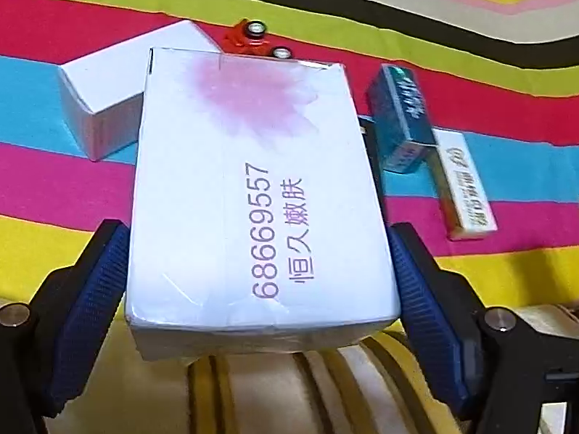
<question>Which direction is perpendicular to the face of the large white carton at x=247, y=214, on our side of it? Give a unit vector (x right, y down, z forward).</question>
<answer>x=0.23, y=-0.41, z=-0.88</answer>
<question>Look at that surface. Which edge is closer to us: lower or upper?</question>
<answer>Lower</answer>
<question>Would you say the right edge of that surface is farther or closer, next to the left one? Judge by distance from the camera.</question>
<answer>Farther</answer>
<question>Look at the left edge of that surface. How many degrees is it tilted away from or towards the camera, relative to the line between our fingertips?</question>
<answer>9 degrees towards</answer>
